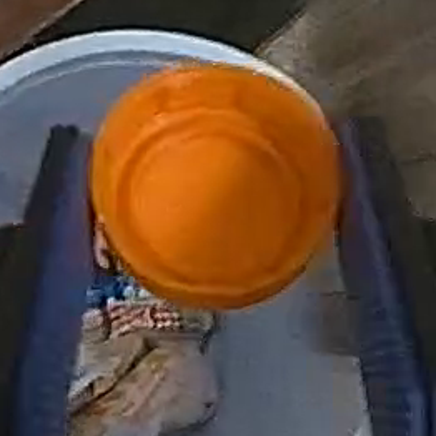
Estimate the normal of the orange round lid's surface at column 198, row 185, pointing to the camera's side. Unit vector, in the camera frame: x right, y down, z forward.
[0.01, -0.10, -0.99]
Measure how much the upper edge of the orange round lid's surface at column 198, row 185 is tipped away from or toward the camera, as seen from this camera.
8 degrees away
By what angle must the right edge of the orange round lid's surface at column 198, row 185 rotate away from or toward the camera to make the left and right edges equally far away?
0 degrees
